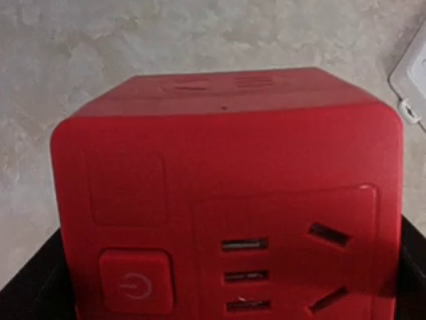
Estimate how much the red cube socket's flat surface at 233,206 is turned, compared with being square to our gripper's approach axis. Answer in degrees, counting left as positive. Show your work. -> Normal (right, down, forward): [0.01, 0.25, -0.97]
Fingers: [0.02, -0.71, 0.70]
Result: -3
